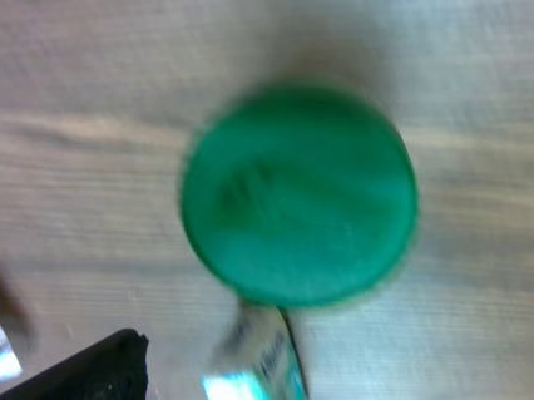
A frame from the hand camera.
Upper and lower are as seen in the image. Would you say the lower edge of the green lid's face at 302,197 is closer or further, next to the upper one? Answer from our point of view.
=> further
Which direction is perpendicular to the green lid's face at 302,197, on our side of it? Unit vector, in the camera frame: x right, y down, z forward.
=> (-0.17, 0.30, -0.94)
